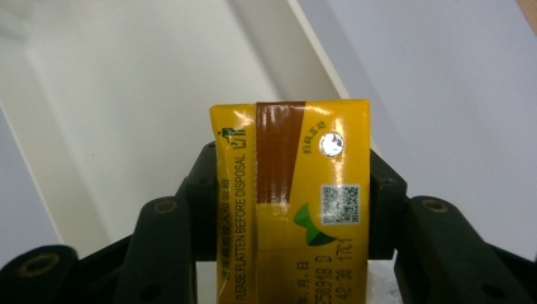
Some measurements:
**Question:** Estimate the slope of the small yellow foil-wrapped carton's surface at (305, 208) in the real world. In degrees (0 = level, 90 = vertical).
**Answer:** 6°.

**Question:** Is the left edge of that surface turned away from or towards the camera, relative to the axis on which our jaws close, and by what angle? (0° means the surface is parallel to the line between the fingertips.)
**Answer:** 0°.

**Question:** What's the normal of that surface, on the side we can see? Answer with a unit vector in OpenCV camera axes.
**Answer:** (0.01, 0.03, -1.00)

